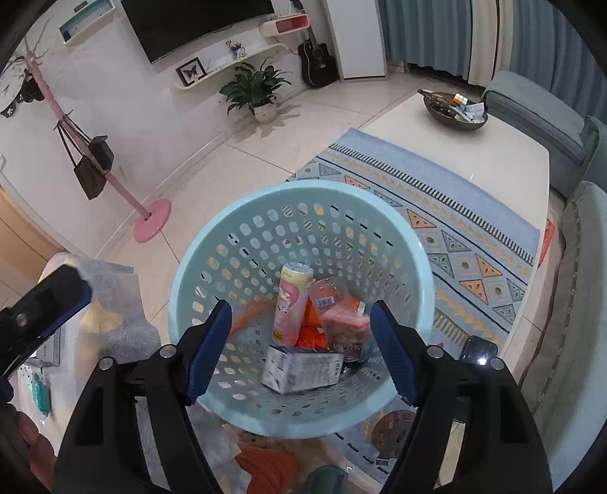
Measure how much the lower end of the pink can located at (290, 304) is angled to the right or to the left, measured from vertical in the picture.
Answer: left by 10°
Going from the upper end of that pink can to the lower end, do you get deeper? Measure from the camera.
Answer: yes
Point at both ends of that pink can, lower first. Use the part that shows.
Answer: (283, 346) and (297, 262)
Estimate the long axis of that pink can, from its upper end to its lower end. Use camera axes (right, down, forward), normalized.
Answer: [-0.17, 0.97, 0.17]
